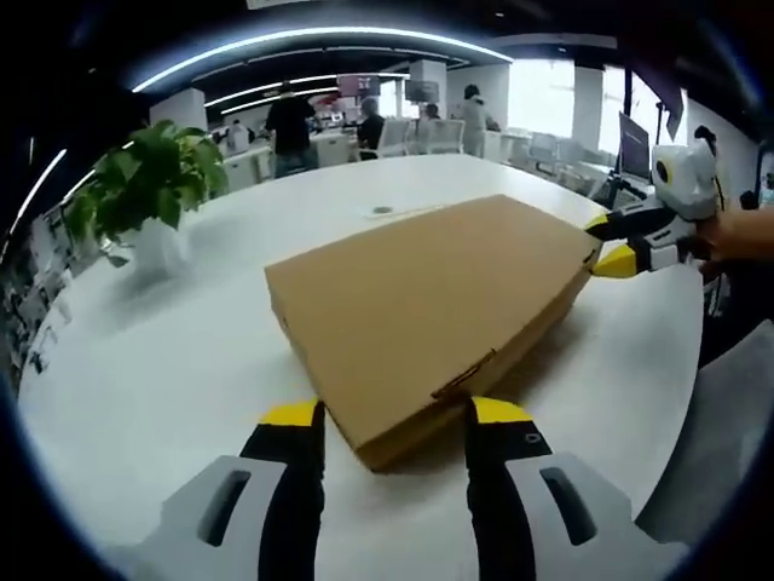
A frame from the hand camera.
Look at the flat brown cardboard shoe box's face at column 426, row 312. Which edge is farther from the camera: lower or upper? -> The upper edge.
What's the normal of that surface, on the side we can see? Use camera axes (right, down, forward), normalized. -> x=-0.04, y=-0.76, z=-0.65
